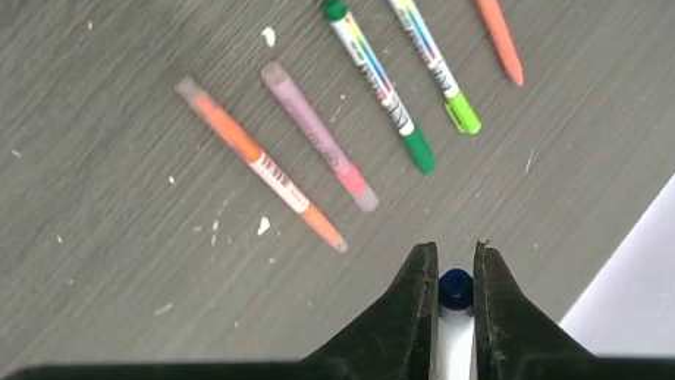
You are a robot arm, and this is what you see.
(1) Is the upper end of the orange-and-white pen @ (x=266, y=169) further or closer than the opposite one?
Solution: Closer
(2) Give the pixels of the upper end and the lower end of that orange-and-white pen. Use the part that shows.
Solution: (x=181, y=80) and (x=345, y=250)
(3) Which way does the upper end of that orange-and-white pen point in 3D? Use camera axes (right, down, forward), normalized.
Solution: x=-0.44, y=-0.53, z=-0.72
